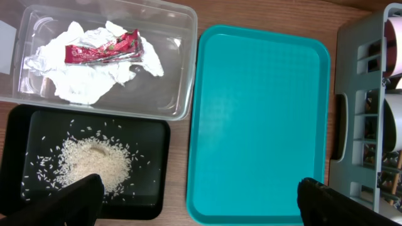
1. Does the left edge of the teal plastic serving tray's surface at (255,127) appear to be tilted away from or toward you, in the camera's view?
toward
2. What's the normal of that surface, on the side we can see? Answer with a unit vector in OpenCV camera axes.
(0.15, -0.04, -0.99)
